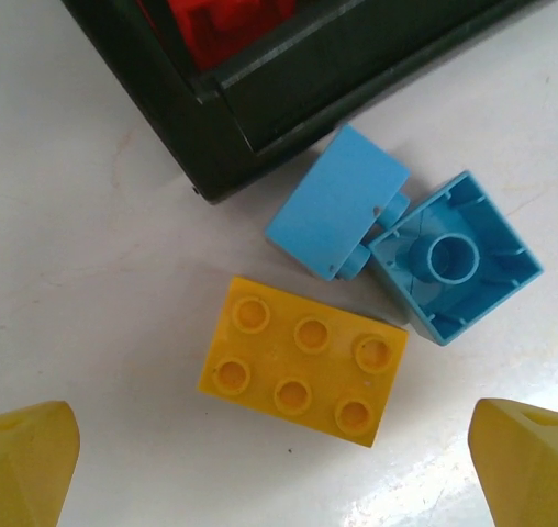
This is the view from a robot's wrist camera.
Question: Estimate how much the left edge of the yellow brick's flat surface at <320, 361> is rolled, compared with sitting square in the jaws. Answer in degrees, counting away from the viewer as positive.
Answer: 1

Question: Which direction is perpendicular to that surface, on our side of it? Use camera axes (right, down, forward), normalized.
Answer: [-0.01, 0.00, -1.00]

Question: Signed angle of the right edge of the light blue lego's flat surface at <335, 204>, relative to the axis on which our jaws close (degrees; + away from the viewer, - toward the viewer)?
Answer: 0

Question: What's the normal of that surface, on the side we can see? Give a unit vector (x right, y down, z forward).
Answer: [0.01, 0.02, -1.00]

